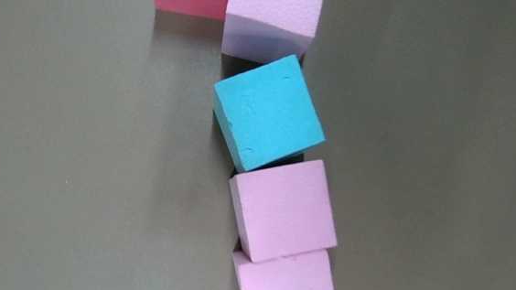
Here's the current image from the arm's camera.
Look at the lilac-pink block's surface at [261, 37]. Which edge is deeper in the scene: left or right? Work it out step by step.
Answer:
Normal (right, down, forward): [-0.23, 0.95, -0.20]
Result: the left edge
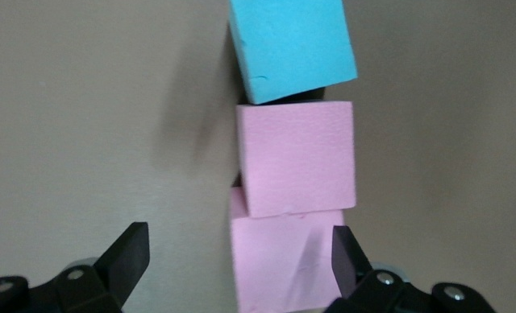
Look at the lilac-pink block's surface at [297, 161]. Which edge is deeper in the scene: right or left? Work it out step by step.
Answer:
Normal (right, down, forward): [0.11, 0.18, -0.98]
Result: the right edge
